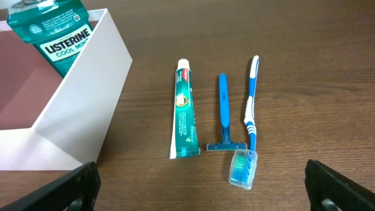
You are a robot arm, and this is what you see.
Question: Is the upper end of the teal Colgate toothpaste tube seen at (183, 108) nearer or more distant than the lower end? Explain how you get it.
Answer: Ends: upper (182, 59); lower (185, 157)
Axis, lower to upper (right, down, forward): x=-0.03, y=-0.85, z=0.52
Result: more distant

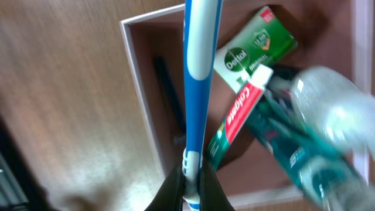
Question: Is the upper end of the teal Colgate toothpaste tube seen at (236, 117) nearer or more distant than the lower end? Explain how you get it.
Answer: Ends: upper (266, 66); lower (207, 165)
Axis, lower to upper (right, down, forward): x=0.39, y=-0.84, z=-0.38
Result: nearer

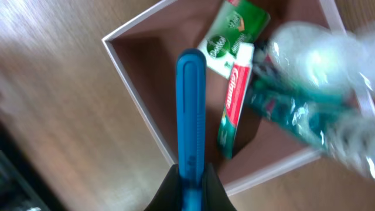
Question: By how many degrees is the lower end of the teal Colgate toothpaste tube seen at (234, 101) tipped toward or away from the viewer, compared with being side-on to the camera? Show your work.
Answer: Ends: lower (221, 157); upper (247, 43)
Axis, upper to lower (right, down, forward): x=-0.13, y=0.93, z=0.34
Result: 18° away

